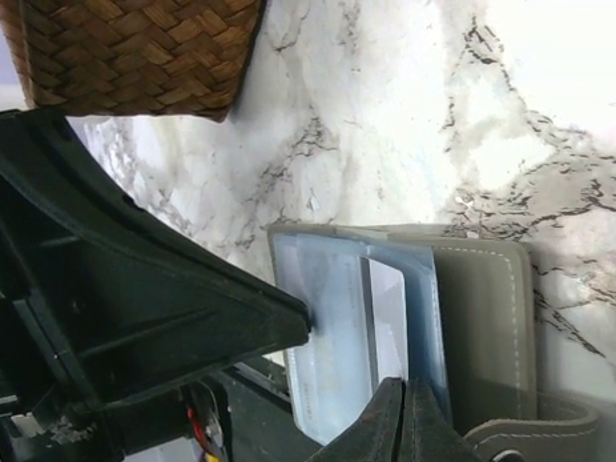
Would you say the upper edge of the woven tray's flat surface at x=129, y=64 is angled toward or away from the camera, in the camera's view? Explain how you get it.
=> Normal (right, down, forward): [0.32, 0.86, -0.41]
Result: Toward
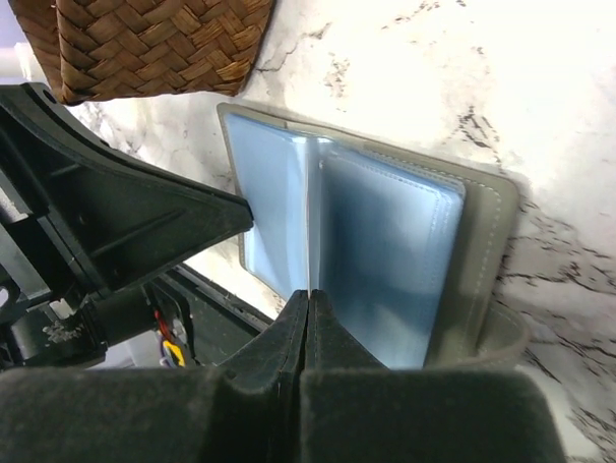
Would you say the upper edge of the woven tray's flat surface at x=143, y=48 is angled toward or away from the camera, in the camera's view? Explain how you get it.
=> Normal (right, down, forward): [0.50, 0.83, -0.24]
Result: Toward
